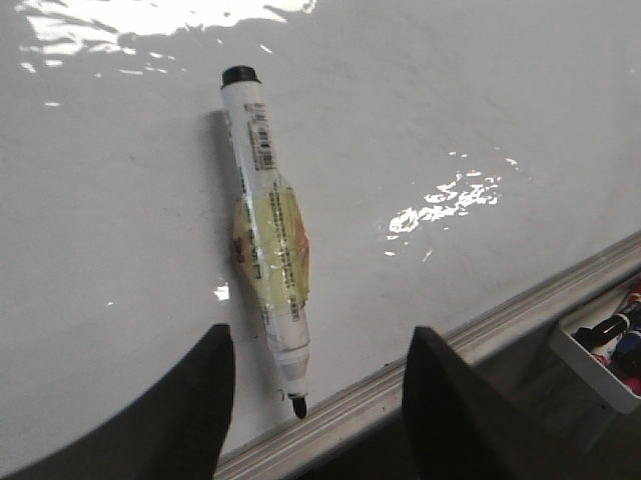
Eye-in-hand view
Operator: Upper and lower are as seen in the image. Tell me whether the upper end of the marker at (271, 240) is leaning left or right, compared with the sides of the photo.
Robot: Left.
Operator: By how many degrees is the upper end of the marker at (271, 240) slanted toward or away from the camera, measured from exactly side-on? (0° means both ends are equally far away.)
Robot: Away from the camera by 3 degrees.
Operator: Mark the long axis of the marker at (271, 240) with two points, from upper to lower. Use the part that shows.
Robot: (237, 66) and (305, 417)
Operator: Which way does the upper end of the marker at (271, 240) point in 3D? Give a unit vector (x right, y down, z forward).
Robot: (-0.19, -0.98, 0.02)
